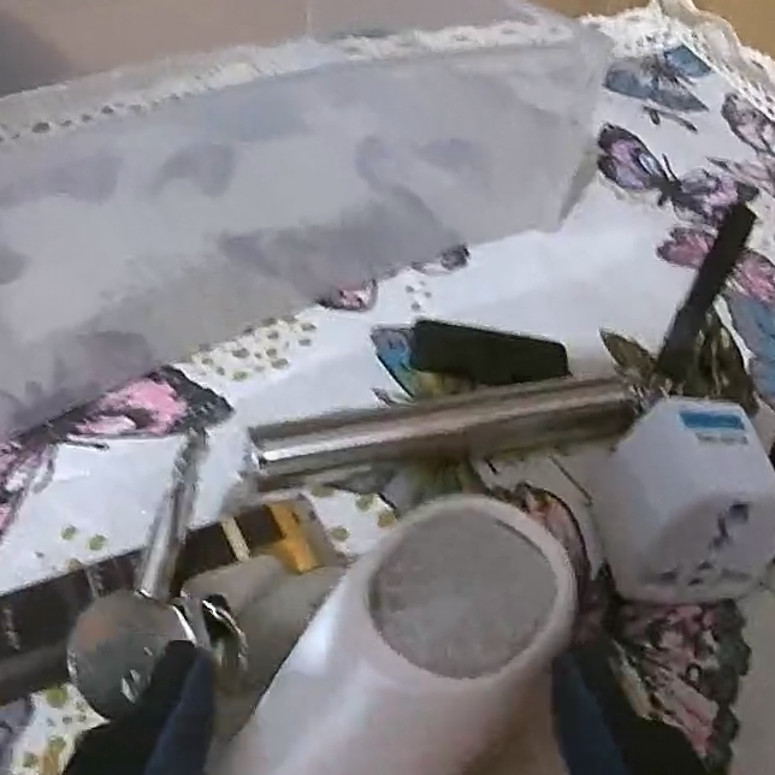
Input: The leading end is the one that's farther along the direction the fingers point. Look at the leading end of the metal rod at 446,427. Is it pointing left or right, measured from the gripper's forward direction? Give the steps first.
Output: Ends: right 645,399; left 247,457
Axis, left to right (right, down, forward): (0.96, -0.13, 0.25)
Fingers: (-0.01, -0.15, 0.99)
Result: Right
